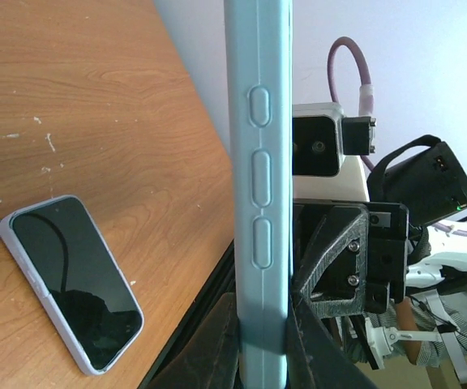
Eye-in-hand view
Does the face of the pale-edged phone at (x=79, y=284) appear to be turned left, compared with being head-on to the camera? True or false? false
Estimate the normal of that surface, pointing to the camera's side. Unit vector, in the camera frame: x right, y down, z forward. [0.86, -0.33, -0.39]
